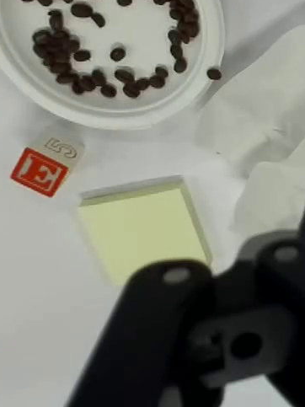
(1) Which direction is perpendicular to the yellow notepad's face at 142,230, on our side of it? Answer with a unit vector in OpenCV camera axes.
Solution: [-0.25, 0.56, -0.79]
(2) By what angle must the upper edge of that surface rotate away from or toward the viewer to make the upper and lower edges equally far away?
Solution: turn it away from the viewer by 37°
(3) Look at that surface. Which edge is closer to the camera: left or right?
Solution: right
